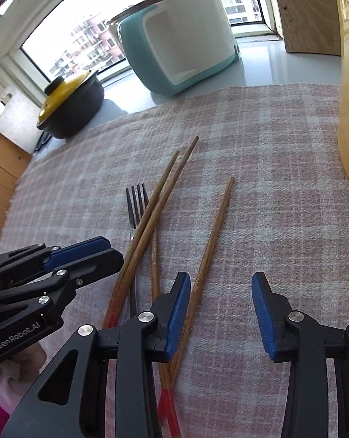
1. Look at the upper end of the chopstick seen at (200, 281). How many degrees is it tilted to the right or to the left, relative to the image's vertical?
16 deg right.
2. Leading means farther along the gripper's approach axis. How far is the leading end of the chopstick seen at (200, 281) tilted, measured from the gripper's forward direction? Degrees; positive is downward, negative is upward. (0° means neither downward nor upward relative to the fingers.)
-58
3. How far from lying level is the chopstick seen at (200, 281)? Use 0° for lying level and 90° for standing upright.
0 deg.
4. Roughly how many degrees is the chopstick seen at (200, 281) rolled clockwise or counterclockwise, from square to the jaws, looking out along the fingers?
18 deg CW.
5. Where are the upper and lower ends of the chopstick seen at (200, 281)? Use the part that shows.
(231, 176) and (170, 385)
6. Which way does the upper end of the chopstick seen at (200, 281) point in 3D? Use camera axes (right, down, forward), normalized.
x=0.33, y=-0.91, z=0.24
